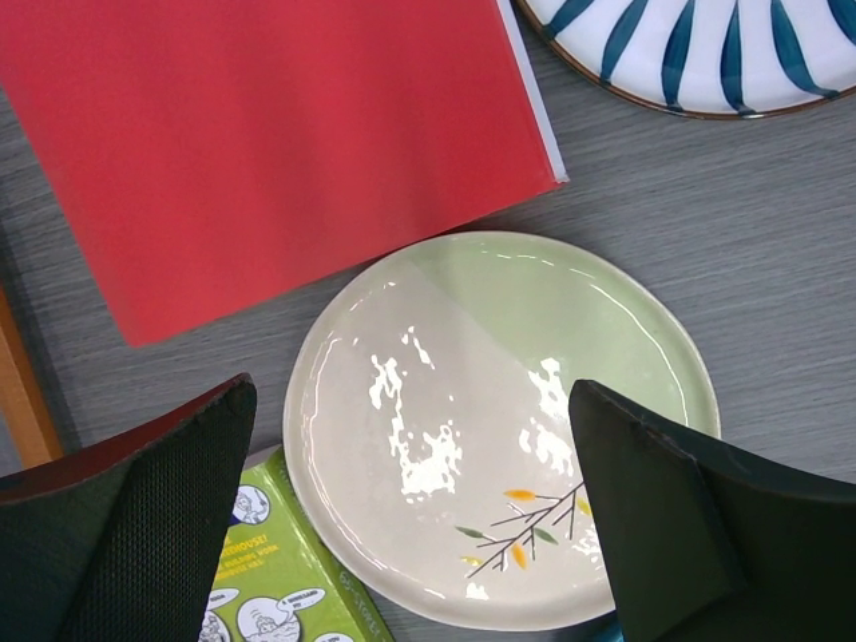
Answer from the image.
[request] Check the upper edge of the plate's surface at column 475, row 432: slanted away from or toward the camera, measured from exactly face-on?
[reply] Toward.
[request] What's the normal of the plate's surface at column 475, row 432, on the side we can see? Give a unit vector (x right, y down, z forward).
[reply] (-0.15, 0.22, -0.96)
